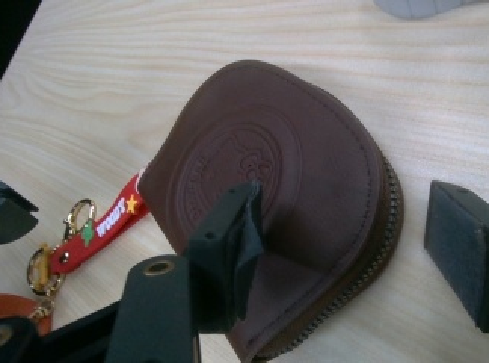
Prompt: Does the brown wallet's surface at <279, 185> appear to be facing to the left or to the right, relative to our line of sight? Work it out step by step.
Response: Normal (right, down, forward): (-0.64, -0.25, -0.73)
Result: left

